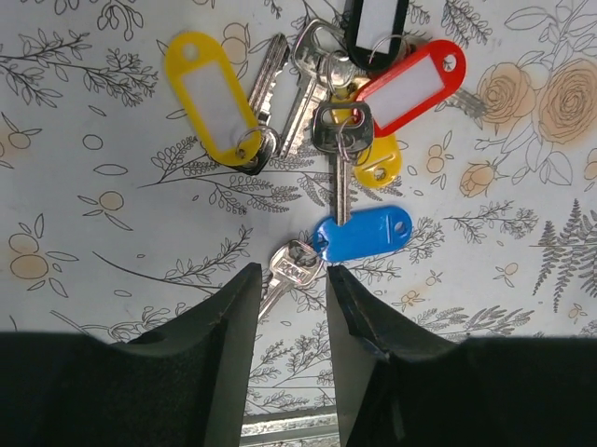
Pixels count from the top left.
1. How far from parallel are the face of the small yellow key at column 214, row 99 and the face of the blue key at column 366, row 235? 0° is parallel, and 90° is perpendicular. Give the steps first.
Normal (right, down, forward): (0.21, 0.34, -0.92)
Other normal: (0.24, 0.24, -0.94)
Result: 7°
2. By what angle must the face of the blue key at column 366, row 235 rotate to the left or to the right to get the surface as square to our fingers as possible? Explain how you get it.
Normal (right, down, forward): (0.24, 0.24, -0.94)
Fingers: (0.00, -0.76, 0.65)
Result: turn it to the left by 17°
